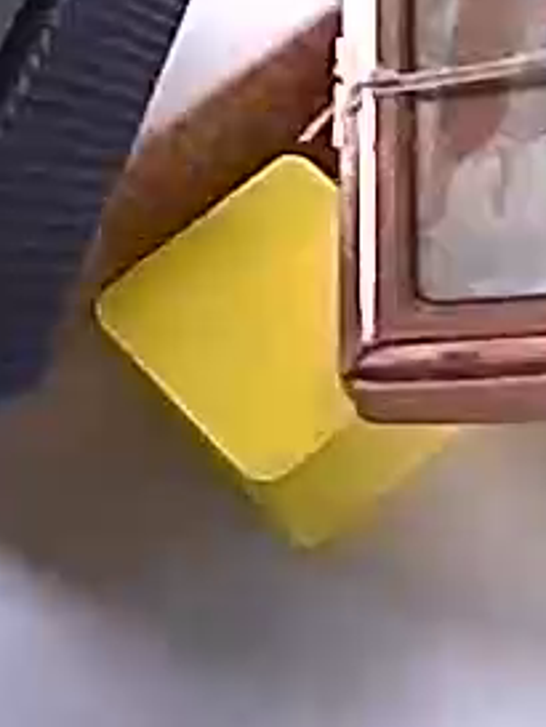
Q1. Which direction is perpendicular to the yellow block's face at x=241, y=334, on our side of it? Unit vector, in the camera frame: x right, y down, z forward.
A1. [-0.19, -0.37, -0.91]

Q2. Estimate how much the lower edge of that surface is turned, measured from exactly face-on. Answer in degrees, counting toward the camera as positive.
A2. 23

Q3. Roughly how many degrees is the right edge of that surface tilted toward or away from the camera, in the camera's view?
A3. Toward by 13°.

